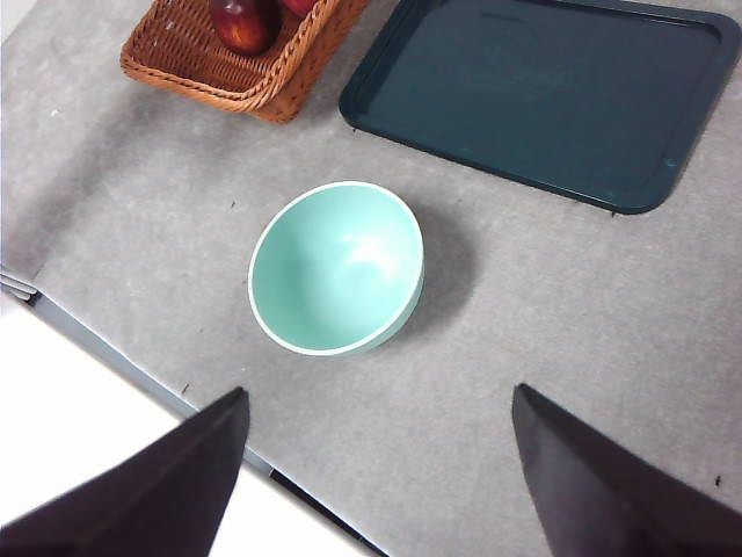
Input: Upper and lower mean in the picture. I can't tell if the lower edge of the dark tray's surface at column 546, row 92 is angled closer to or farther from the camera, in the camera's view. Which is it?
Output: Closer to the camera
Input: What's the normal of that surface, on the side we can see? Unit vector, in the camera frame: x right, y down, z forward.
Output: (-0.34, -0.36, -0.87)
